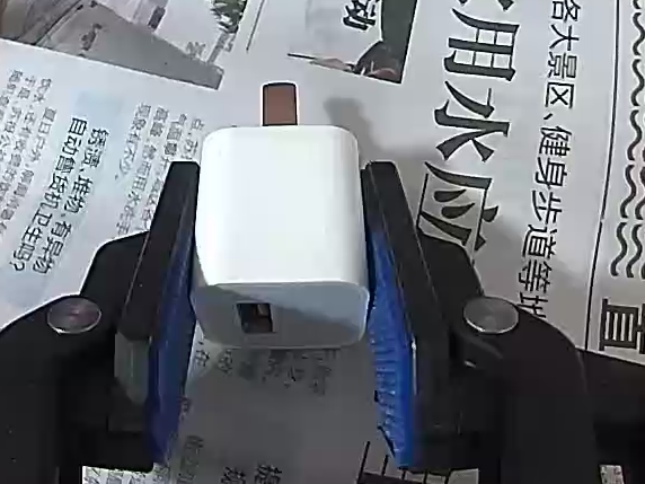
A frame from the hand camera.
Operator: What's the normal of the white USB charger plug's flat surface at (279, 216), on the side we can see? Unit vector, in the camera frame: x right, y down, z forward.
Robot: (-0.05, -0.40, -0.92)
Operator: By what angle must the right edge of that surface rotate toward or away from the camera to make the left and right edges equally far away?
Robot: turn it away from the camera by 6°
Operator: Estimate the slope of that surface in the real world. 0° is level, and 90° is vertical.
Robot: 10°
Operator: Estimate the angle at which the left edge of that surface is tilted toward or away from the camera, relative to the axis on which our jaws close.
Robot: away by 6°
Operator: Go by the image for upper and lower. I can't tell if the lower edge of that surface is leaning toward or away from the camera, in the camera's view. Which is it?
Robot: toward
